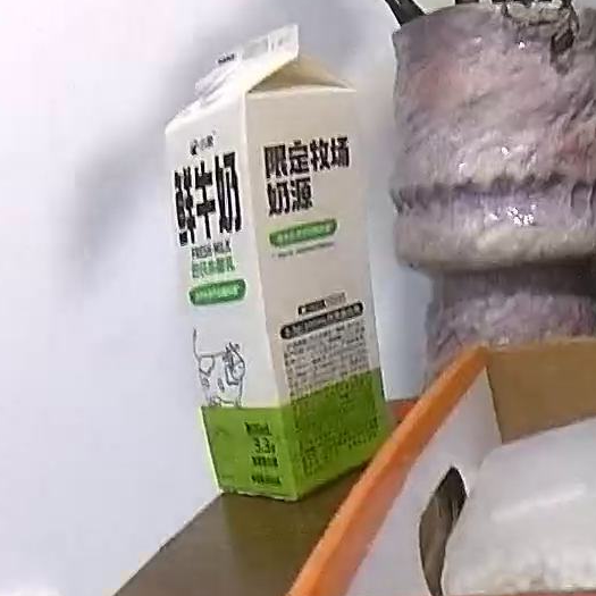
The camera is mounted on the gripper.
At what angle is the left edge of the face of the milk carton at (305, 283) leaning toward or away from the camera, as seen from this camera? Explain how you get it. Normal (right, down, forward): x=0.61, y=-0.03, z=-0.79
Result: Toward by 38 deg.
